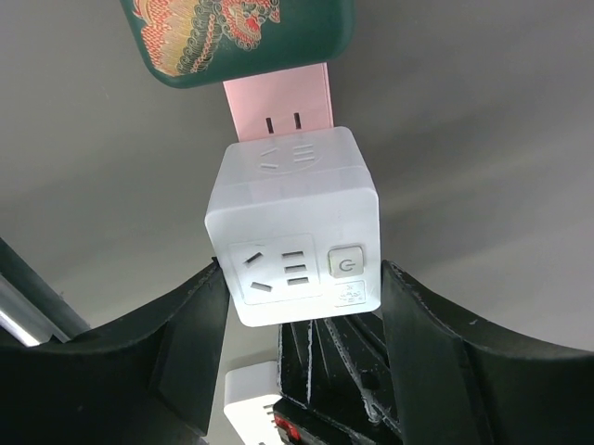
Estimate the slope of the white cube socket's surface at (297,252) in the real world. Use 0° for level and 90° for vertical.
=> 4°
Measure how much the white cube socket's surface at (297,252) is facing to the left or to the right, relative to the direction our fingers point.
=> 3° to the right
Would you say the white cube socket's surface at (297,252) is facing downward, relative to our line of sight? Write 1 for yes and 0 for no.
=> 1
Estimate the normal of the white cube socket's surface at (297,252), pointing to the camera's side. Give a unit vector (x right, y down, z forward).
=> x=0.02, y=0.51, z=-0.86
